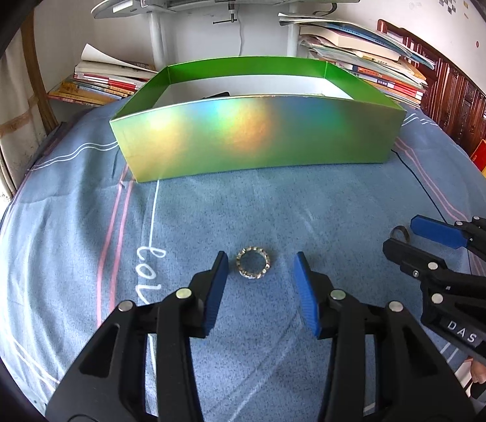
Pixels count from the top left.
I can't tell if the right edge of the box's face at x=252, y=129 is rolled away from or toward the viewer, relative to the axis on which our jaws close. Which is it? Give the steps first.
Normal (right, down, forward): (0.10, 0.80, -0.59)
Line between the fingertips: (1.00, 0.01, -0.07)
Result: away

